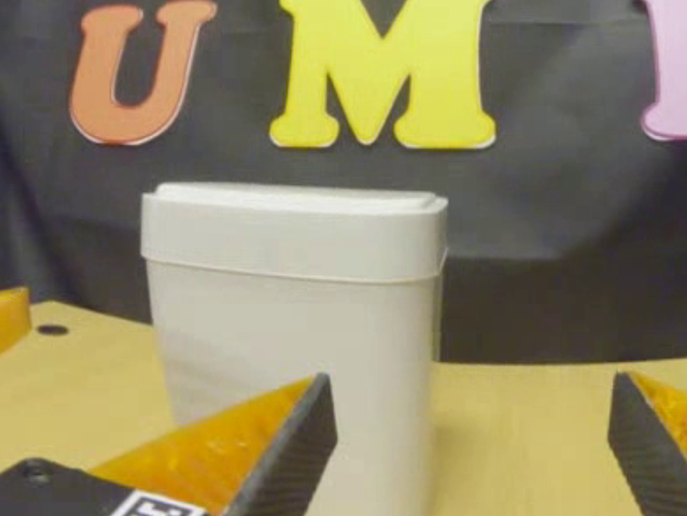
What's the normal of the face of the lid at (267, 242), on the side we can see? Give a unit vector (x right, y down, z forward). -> x=-0.22, y=0.20, z=-0.96
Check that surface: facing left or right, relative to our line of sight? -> left
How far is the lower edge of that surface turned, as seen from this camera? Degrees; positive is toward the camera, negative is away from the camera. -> -10
